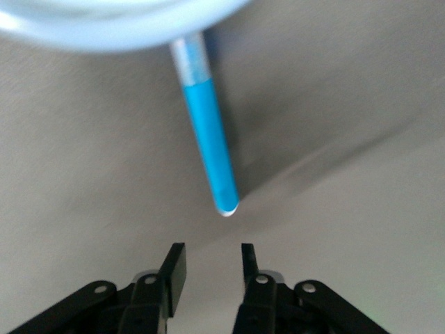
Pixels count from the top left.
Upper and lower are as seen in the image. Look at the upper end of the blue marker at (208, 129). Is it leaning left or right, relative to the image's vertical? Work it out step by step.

Ends: upper (185, 35); lower (230, 215)
Result: Left

